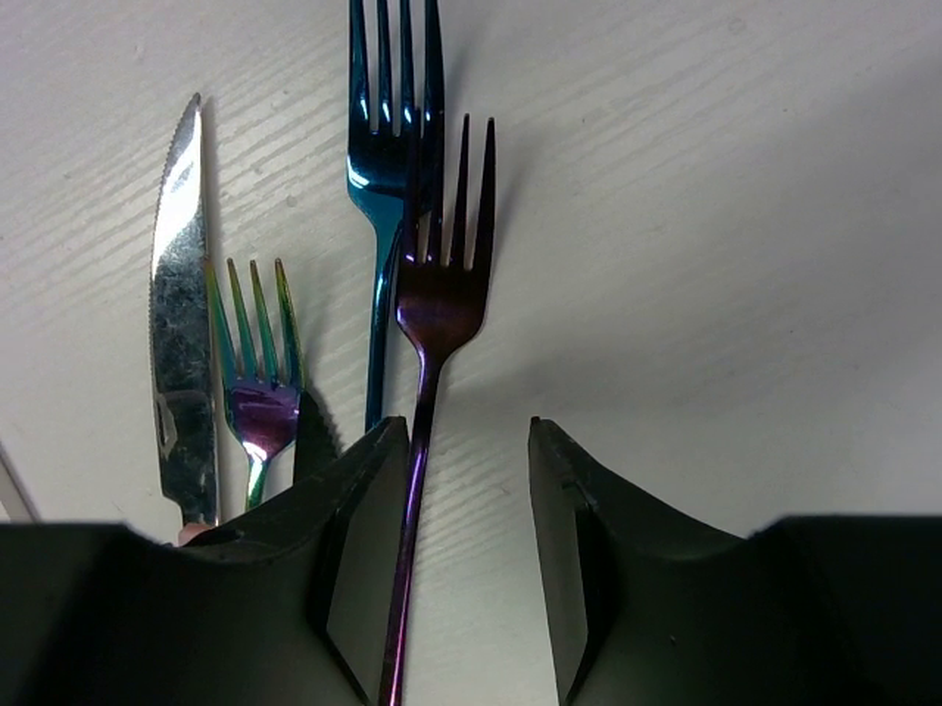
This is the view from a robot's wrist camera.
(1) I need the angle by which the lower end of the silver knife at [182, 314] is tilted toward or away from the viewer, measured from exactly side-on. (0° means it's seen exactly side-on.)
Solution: Away by 14 degrees
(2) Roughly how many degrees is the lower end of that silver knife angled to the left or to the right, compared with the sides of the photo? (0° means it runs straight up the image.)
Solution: Right by 1 degree
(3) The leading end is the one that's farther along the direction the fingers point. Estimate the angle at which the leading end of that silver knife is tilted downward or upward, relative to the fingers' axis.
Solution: Up by 55 degrees
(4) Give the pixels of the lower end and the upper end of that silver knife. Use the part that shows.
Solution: [186, 529] and [179, 90]
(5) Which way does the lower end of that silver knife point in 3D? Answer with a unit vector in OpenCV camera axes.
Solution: (-0.11, 0.96, 0.25)
